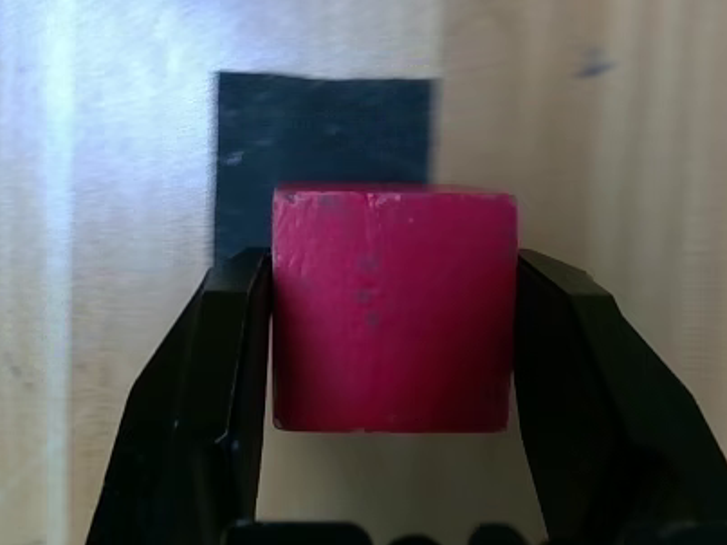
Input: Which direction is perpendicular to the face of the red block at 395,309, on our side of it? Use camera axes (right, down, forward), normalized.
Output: x=0.09, y=0.15, z=-0.98
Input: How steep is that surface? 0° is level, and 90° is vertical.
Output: 3°.
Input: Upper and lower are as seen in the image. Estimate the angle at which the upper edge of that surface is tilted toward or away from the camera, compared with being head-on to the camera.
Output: 12° toward the camera.
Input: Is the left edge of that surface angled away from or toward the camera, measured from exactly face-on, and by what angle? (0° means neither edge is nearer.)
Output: 8° toward the camera.
